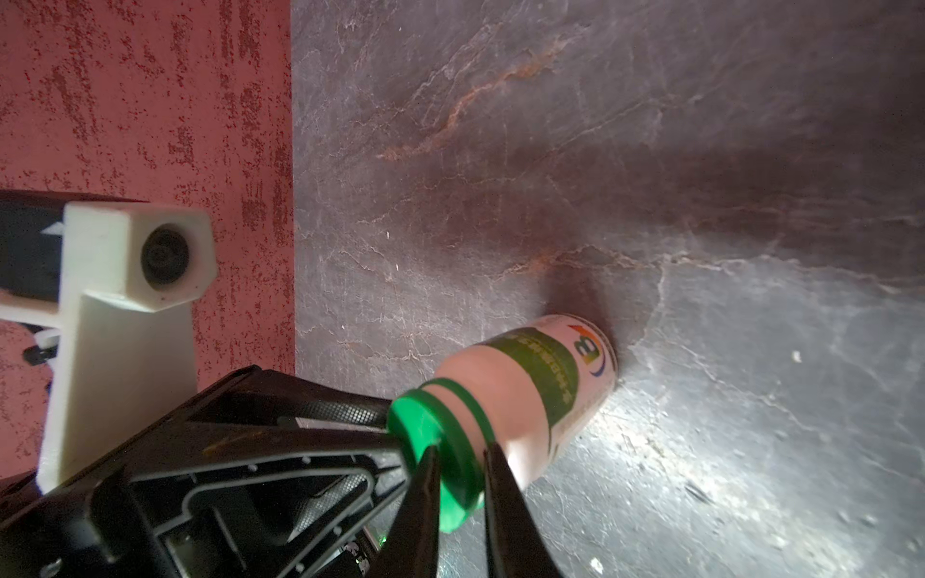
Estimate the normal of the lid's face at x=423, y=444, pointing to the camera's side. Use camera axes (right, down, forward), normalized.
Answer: (-0.66, 0.08, -0.74)
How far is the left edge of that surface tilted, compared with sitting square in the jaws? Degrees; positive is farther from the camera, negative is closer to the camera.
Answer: 43
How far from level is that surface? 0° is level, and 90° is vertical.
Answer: 4 deg.
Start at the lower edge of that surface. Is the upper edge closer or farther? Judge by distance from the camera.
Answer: Closer.
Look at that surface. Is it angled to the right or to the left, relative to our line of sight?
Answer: Left.
